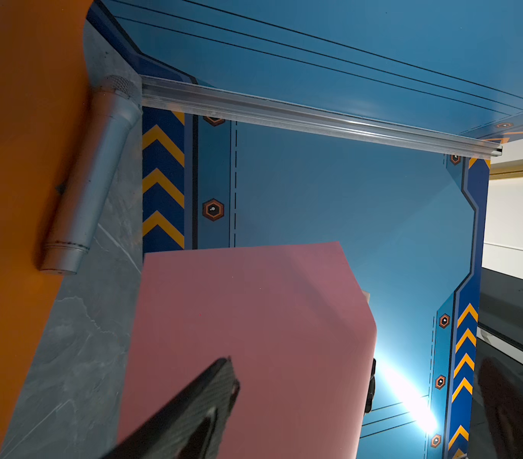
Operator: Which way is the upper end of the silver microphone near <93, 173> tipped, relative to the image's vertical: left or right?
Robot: right
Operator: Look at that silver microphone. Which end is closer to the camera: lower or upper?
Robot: lower
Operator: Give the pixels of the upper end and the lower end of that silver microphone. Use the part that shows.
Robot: <126, 78> and <58, 274>
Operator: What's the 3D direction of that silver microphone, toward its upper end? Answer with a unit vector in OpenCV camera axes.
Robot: [0.08, -0.94, 0.33]
